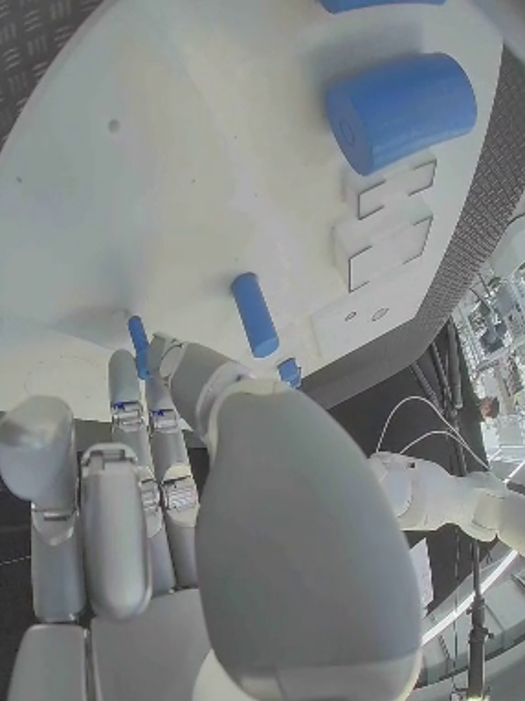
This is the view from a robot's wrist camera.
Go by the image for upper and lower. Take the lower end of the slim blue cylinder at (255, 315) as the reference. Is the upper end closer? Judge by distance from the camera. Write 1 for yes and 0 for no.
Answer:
0
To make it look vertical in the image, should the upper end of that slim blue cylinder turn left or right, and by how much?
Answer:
Turn it right by 19 degrees.
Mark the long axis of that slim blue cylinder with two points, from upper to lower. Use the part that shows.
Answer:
(241, 275) and (269, 355)
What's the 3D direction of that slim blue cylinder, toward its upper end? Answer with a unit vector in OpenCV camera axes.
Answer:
x=-0.34, y=-0.85, z=0.40
